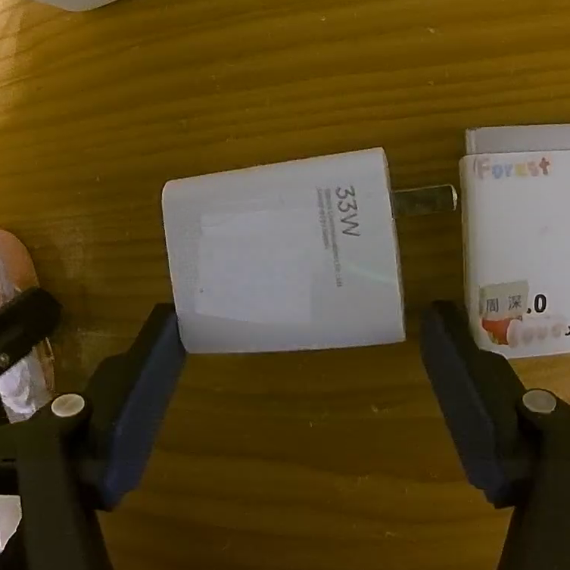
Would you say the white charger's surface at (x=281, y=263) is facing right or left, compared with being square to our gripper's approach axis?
left
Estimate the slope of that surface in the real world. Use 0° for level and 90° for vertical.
1 degree
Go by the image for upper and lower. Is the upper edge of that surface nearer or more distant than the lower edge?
nearer
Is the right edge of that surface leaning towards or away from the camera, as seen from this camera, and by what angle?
towards by 16 degrees
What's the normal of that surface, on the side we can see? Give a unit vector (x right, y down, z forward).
(-0.26, 0.18, -0.95)
